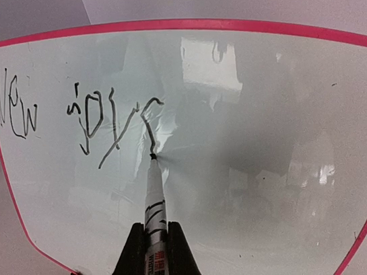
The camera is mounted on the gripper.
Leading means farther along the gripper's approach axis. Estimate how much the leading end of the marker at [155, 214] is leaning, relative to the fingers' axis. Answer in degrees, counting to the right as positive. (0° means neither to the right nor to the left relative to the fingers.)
-1
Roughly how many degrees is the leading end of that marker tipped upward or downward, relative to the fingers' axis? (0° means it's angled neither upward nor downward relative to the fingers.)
9 degrees down
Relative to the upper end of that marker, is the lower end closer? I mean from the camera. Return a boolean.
true
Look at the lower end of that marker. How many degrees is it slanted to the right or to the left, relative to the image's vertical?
1 degree right
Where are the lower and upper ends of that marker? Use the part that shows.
[156, 274] and [154, 153]
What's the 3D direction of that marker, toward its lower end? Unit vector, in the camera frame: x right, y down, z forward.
[0.12, 0.38, -0.91]
